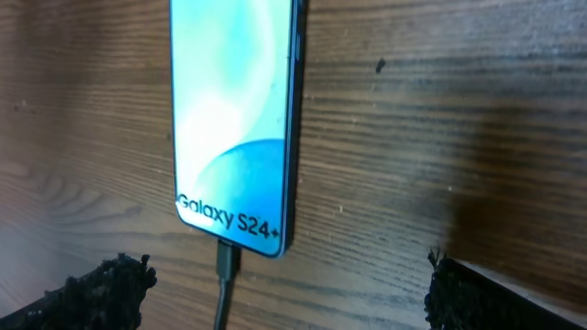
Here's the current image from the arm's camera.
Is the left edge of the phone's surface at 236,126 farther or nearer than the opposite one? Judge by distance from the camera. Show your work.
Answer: Normal (right, down, forward): [-0.50, 0.15, -0.85]
Result: Farther.
